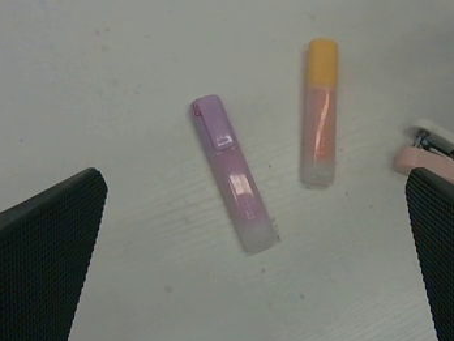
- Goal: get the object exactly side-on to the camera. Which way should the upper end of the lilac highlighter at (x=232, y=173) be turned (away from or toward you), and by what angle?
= Turn it 8° toward me
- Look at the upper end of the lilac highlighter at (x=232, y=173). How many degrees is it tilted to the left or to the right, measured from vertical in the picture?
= 21° to the left
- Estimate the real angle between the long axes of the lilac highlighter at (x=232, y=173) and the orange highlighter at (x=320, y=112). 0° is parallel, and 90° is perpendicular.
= 27°
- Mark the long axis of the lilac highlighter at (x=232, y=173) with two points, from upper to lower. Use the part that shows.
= (x=203, y=97) and (x=262, y=250)
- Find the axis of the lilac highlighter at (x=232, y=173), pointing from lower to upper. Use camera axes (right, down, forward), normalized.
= x=-0.36, y=-0.92, z=0.14
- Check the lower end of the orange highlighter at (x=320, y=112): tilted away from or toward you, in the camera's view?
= Toward me
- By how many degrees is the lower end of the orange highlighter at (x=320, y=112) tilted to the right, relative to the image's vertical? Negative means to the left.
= -3
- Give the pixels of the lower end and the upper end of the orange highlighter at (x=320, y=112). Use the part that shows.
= (x=317, y=185) and (x=323, y=39)
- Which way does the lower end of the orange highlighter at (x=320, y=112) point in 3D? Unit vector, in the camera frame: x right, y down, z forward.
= x=-0.09, y=0.98, z=-0.20
